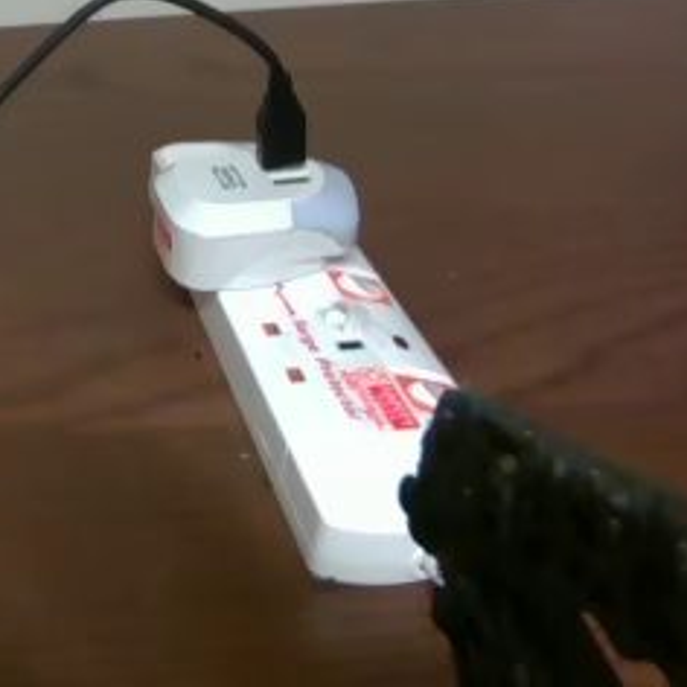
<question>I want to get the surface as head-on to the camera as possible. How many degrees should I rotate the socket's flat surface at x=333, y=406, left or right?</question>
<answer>turn it 10° left</answer>
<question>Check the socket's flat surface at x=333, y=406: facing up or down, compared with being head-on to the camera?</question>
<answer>up</answer>
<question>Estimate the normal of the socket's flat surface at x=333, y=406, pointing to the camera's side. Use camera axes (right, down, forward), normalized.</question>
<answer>[0.13, -0.75, -0.65]</answer>
